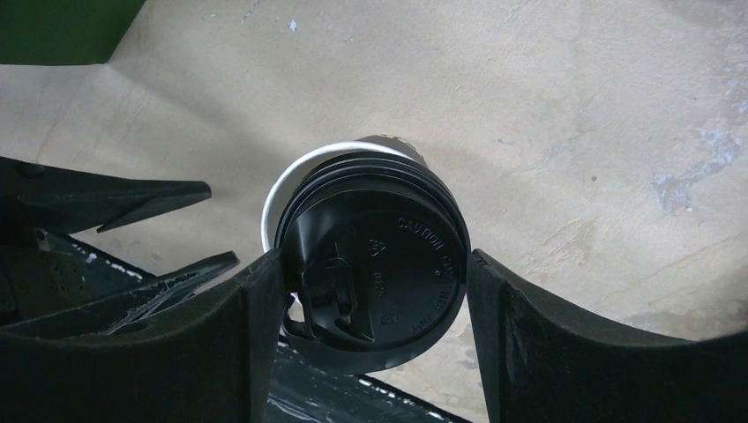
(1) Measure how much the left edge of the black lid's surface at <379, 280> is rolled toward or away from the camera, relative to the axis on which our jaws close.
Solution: toward by 7°
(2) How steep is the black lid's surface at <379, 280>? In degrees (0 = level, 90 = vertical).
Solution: 15°
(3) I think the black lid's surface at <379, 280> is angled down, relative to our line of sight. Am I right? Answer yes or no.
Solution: yes
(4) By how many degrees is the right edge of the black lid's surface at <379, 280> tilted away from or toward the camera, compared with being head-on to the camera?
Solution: away by 7°
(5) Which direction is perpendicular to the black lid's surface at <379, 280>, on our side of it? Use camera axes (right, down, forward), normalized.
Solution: [0.10, 0.21, -0.97]
